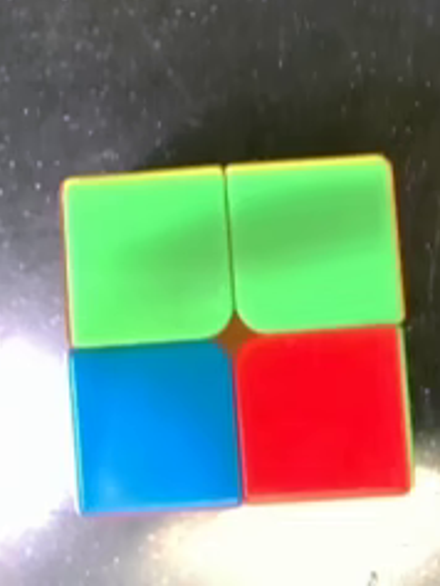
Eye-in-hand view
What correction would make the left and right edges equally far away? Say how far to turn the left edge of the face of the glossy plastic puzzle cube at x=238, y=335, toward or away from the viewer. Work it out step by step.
Normal (right, down, forward): [-0.06, 0.13, -0.99]
Result: turn it toward the viewer by 2 degrees
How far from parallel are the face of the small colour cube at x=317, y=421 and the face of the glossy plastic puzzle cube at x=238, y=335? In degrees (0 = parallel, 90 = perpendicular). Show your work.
Normal (right, down, forward): [-0.06, 0.15, -0.99]
Other normal: [-0.06, 0.13, -0.99]
Result: 1 degree
